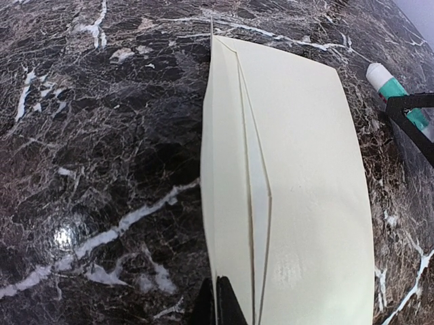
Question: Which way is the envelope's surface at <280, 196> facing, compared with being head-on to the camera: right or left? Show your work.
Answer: Normal (right, down, forward): (0.23, -0.32, -0.92)
Result: right

